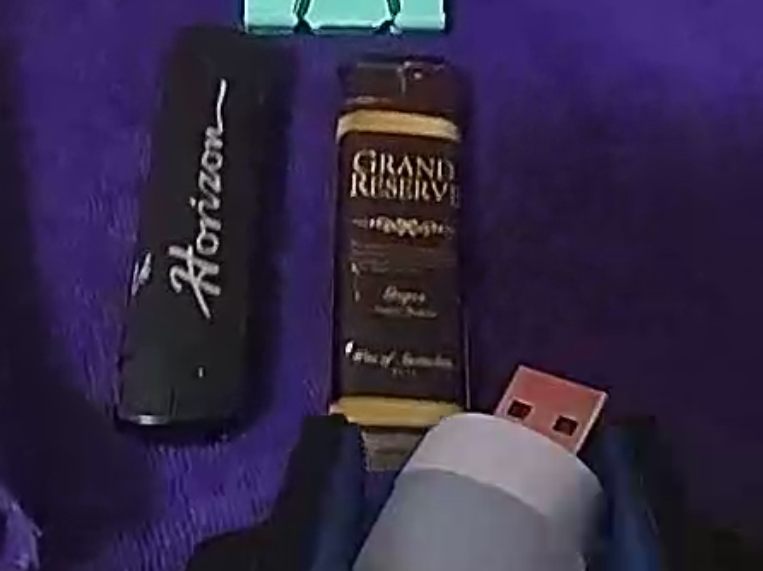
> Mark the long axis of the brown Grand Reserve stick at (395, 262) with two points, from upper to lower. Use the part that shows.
(396, 57) and (396, 468)
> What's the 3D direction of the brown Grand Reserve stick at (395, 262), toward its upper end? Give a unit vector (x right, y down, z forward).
x=0.01, y=-0.89, z=0.45
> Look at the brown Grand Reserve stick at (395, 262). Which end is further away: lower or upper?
The upper end.
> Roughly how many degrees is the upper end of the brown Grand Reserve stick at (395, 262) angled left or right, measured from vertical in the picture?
0 deg.
